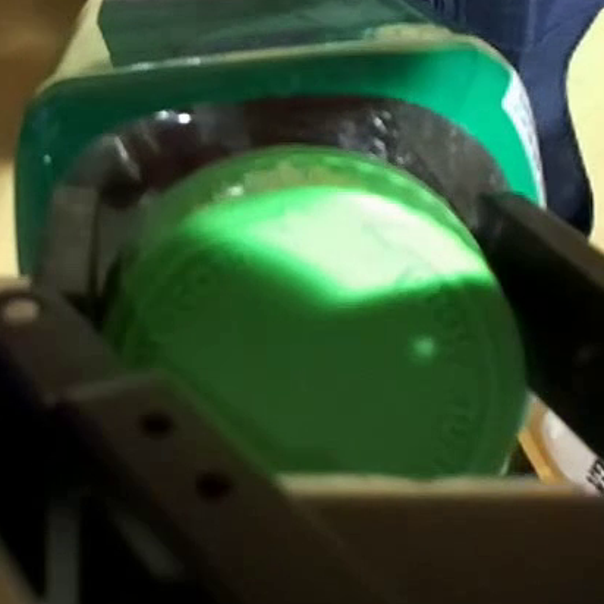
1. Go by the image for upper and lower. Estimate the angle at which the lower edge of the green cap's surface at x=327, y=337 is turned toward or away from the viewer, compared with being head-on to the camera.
18 degrees away
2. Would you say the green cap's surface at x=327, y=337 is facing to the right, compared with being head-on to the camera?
yes
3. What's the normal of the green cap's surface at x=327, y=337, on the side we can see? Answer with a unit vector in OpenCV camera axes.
[0.20, 0.27, -0.94]
